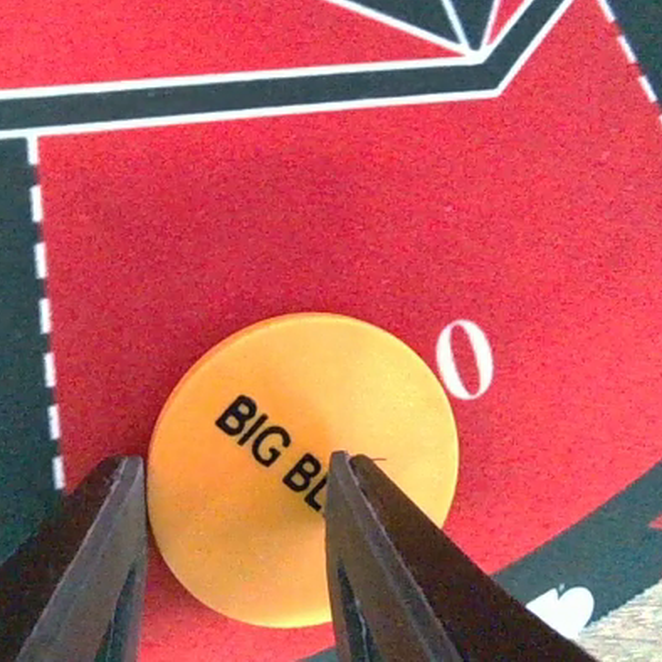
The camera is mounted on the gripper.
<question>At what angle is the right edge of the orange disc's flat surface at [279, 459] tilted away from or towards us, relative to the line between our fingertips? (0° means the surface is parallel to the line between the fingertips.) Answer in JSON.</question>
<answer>{"direction": "away", "degrees": 11}</answer>
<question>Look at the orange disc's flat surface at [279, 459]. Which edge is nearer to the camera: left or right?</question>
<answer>Left</answer>
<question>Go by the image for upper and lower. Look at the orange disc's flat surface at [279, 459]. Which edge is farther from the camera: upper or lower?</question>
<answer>Lower</answer>
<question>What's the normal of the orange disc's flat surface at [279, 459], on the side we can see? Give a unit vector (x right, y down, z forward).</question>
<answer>[0.33, 0.21, -0.92]</answer>
